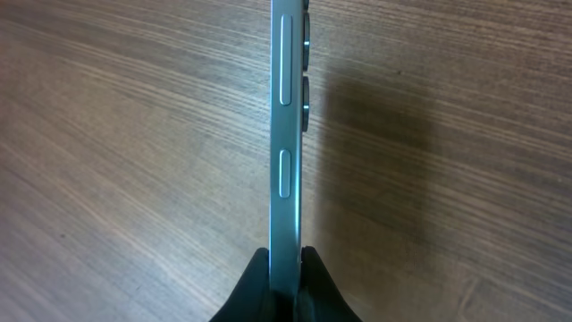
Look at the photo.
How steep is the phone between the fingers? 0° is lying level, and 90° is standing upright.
4 deg
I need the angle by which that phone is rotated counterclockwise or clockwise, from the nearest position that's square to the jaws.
0 deg
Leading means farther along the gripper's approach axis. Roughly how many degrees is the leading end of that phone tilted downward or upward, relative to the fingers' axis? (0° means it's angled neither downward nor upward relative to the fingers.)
64 deg up
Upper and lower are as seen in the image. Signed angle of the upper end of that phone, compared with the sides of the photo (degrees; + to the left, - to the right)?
-1
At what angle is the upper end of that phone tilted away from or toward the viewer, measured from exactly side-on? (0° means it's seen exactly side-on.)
2 deg away
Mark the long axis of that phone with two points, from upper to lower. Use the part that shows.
<288, 0> and <284, 298>
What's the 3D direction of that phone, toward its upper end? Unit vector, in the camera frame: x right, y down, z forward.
x=0.01, y=-1.00, z=0.00
